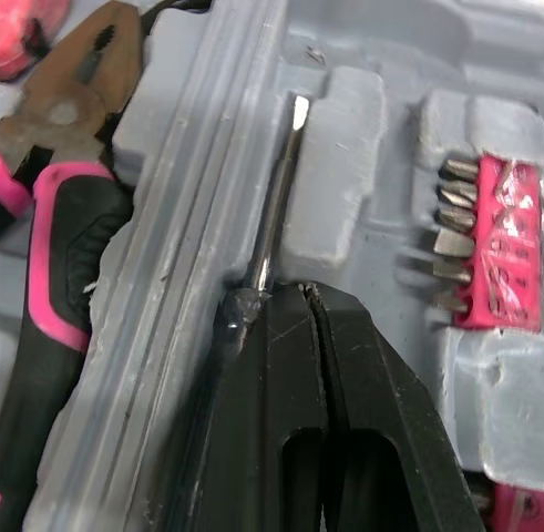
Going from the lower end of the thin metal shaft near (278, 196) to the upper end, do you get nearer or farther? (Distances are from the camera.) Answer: Farther
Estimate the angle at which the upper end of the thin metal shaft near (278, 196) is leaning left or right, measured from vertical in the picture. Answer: Right by 14 degrees
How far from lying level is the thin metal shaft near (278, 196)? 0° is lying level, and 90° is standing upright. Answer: 3 degrees
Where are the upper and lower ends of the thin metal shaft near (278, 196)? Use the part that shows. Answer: (304, 97) and (254, 290)
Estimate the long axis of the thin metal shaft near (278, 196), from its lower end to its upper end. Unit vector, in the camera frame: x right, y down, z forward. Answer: (0.22, -0.90, 0.38)
